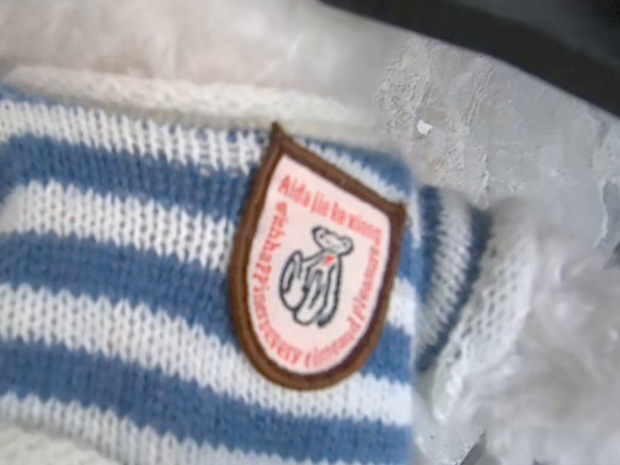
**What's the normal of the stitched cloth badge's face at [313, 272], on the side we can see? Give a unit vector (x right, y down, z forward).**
x=0.55, y=-0.06, z=-0.84

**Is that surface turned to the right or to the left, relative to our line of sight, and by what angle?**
right by 34 degrees

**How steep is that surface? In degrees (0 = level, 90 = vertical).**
4 degrees

